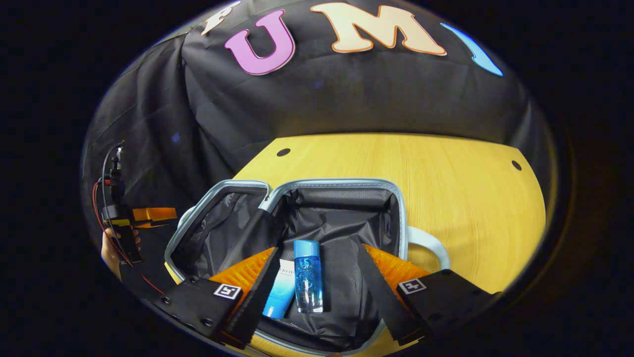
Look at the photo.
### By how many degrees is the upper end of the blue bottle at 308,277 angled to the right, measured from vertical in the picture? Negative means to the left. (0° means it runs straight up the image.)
-3

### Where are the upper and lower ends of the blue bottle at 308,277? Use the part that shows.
306,240 and 310,313

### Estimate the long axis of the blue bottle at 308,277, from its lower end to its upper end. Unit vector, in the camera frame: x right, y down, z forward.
(-0.06, -0.71, 0.71)

